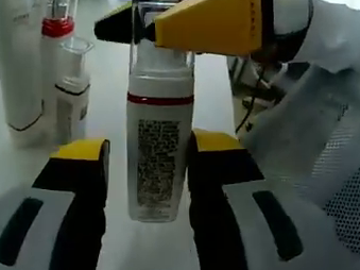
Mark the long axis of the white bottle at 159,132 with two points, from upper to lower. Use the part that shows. 164,40 and 151,221
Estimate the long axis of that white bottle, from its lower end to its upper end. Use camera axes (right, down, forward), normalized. [0.08, -0.87, -0.49]
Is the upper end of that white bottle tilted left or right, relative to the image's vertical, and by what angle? 4° right
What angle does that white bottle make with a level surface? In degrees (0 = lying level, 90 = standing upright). 72°
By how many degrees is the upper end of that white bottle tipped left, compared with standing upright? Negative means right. 14
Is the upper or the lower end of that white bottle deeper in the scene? lower
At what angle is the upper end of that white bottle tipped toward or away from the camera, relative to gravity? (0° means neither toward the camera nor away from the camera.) 11° away
